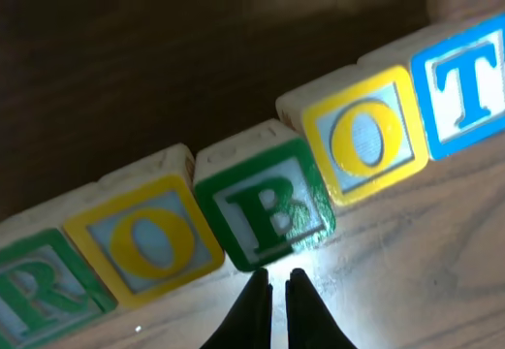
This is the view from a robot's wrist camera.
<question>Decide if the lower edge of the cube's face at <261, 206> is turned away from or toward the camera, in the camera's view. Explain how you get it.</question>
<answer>Normal (right, down, forward): [0.12, 0.30, -0.95]
Result: away</answer>
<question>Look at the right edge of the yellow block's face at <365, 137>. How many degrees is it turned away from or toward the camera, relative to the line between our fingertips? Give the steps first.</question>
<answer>Normal (right, down, forward): [0.11, 0.30, -0.95]
Line between the fingertips: [1.00, 0.01, -0.07]
Result: 10° away</answer>
